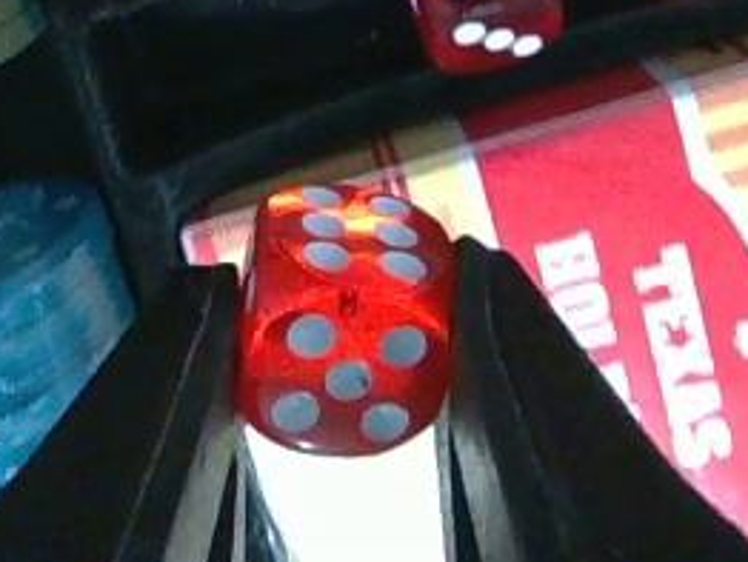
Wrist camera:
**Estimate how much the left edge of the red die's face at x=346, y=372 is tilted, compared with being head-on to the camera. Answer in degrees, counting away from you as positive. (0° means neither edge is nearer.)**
-6

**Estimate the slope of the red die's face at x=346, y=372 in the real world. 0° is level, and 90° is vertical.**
6°

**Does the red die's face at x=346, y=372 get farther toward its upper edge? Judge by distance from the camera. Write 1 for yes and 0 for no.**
0

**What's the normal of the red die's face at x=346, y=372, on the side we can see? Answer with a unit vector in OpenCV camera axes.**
[0.12, 0.40, -0.91]

